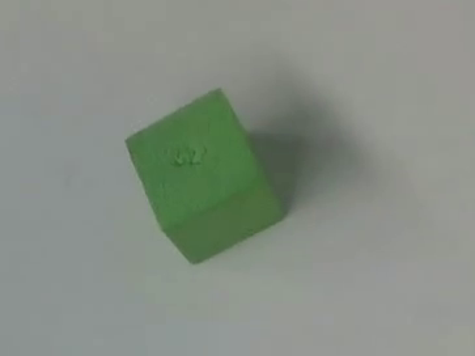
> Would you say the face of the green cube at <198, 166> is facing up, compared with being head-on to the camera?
Yes
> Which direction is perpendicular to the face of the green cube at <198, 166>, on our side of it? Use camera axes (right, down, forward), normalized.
(-0.22, -0.38, -0.90)
